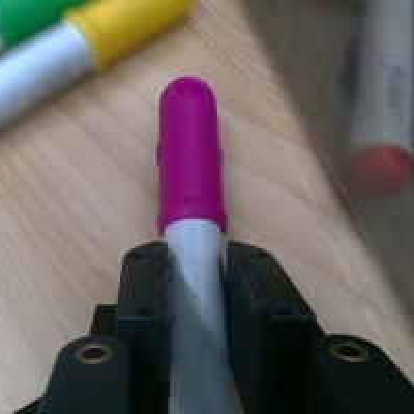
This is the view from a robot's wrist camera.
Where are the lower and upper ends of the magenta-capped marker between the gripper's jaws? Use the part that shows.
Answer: (194, 232) and (183, 77)
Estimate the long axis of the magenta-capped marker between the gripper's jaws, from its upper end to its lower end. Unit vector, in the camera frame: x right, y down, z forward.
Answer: [0.08, 0.90, -0.43]
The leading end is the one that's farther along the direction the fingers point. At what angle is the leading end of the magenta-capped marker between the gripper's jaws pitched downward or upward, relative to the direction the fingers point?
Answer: upward by 52°
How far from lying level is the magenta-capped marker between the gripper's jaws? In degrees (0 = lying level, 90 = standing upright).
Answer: 3°
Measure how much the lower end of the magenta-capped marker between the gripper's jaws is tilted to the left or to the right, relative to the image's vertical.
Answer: to the right by 4°
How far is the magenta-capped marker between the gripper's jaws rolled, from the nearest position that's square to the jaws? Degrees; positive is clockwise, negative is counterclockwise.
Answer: -3
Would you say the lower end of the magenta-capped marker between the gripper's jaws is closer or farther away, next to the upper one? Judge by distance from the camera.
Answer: closer
